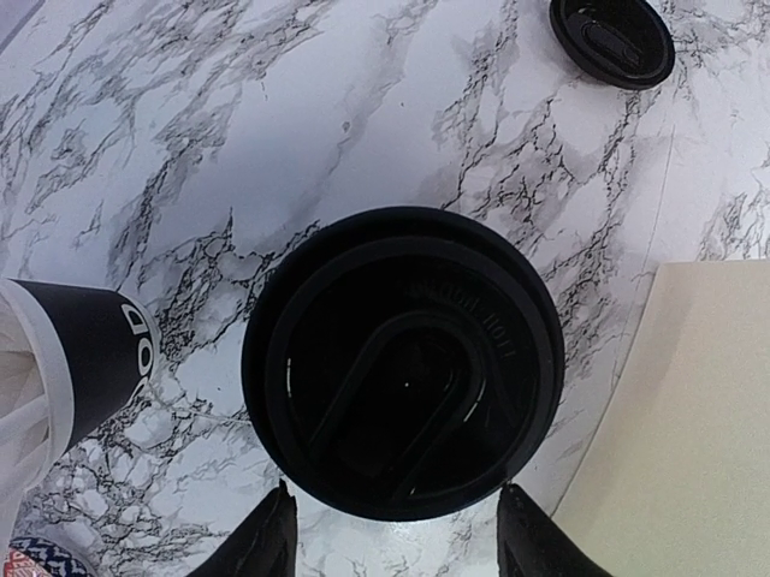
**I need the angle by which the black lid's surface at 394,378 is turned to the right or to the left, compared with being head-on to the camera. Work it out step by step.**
Normal (right, down, forward): [0.07, -0.01, -1.00]
Result: 5 degrees to the right

